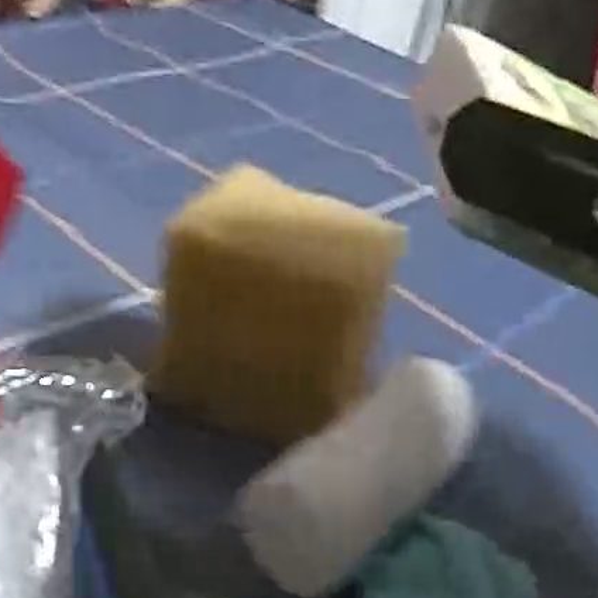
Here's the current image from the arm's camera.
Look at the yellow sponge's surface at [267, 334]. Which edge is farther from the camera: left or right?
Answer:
left
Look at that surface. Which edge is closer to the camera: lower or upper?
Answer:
upper
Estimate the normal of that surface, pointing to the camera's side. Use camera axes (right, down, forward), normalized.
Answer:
[-0.28, 0.50, -0.82]
